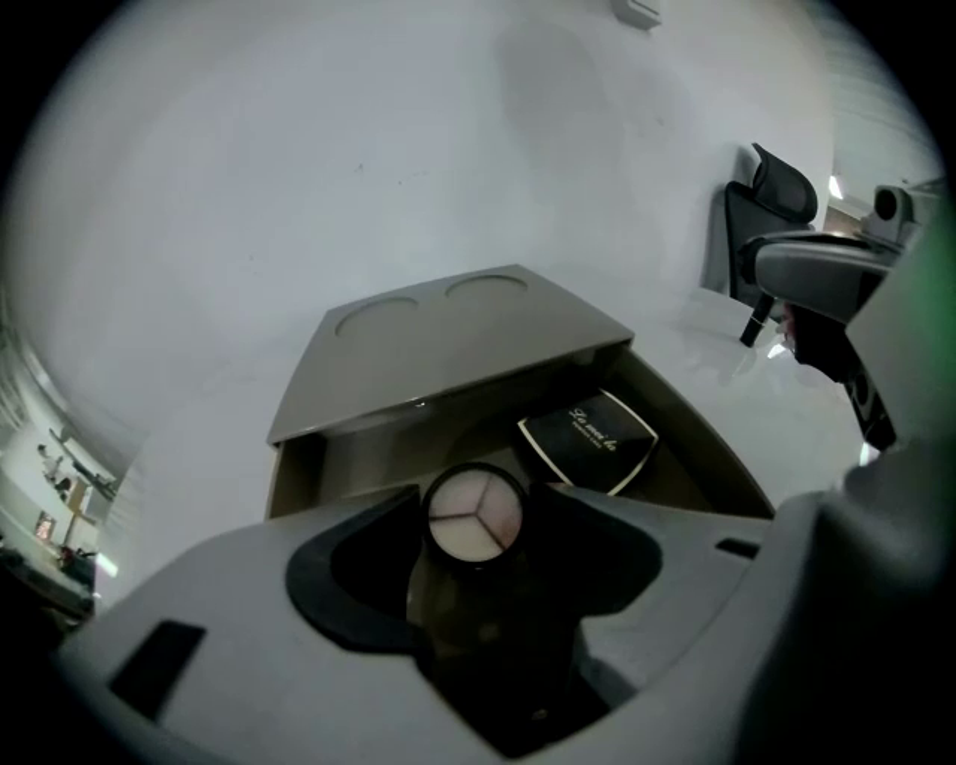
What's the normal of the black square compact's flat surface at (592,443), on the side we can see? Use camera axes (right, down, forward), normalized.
[-0.07, -0.70, -0.72]
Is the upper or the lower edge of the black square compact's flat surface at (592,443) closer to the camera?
Lower
